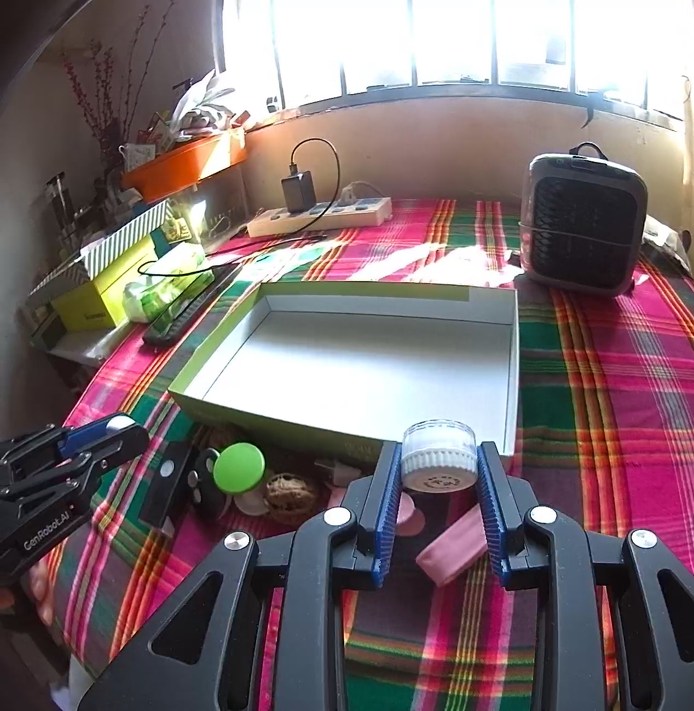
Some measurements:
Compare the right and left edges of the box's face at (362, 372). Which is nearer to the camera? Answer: the right edge
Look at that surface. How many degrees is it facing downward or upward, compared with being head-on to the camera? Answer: upward by 44 deg
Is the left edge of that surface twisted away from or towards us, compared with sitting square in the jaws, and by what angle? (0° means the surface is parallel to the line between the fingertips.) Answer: away from us by 3 deg
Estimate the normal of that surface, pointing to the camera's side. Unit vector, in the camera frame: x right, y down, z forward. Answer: [-0.23, -0.72, -0.66]
